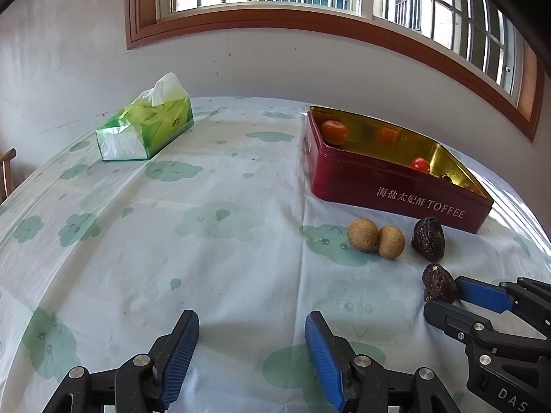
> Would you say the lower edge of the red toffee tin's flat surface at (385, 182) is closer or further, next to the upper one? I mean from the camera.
Further.
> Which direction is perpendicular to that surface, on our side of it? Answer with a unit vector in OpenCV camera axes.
[-0.08, 0.58, -0.81]
